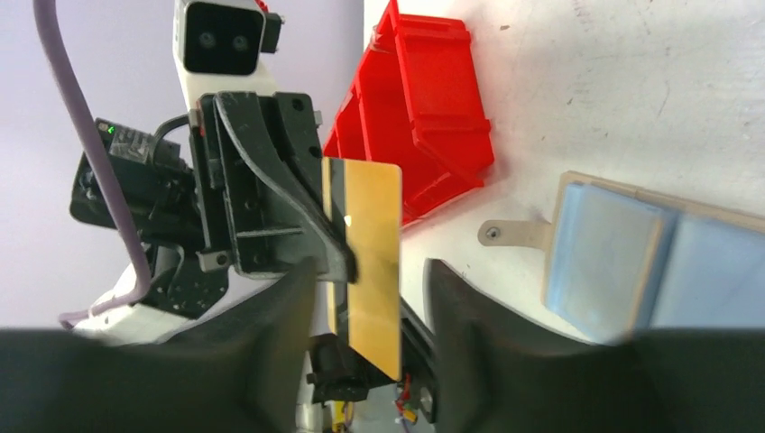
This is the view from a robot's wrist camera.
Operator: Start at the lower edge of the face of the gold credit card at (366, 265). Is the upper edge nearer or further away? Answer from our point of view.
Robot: Nearer.
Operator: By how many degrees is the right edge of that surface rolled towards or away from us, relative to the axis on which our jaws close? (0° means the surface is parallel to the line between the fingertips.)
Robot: 51° towards.
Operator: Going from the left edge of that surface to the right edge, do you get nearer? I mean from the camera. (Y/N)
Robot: Y
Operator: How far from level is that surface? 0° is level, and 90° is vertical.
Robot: 21°.
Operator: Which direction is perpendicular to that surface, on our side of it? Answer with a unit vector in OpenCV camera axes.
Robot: (-0.77, 0.11, -0.62)
